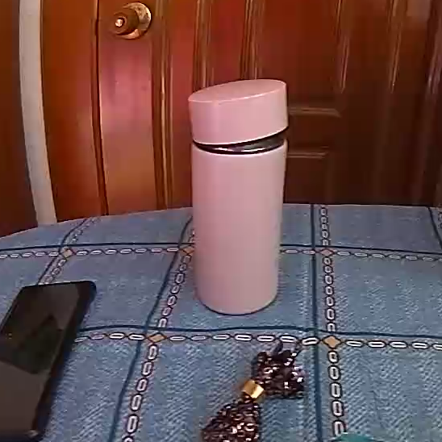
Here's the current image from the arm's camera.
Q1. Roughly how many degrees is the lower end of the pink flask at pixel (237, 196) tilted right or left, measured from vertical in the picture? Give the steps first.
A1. Ends: lower (238, 313); upper (243, 79)
Result: 1° left.

